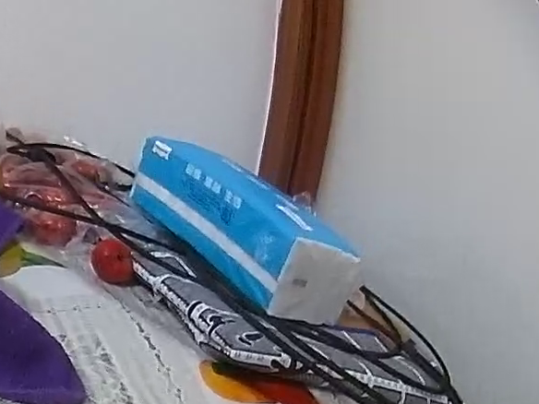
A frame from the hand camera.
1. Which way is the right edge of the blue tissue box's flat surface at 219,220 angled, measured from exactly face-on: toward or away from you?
Toward
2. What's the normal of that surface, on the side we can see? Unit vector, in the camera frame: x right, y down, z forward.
x=-0.61, y=-0.13, z=-0.78
